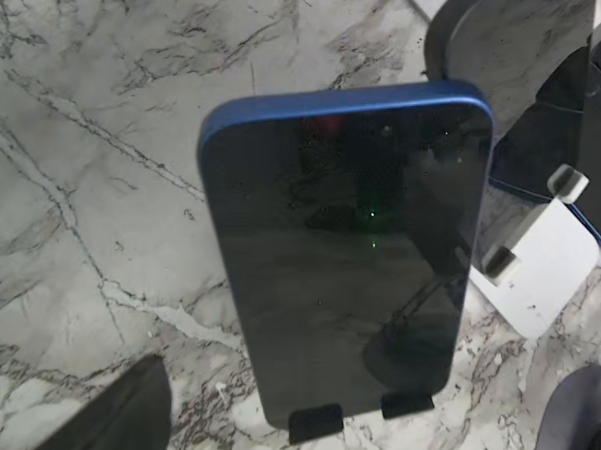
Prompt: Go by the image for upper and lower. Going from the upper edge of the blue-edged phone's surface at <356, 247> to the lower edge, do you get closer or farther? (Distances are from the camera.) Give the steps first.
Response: Normal (right, down, forward): [0.07, 0.76, -0.65]
Result: farther

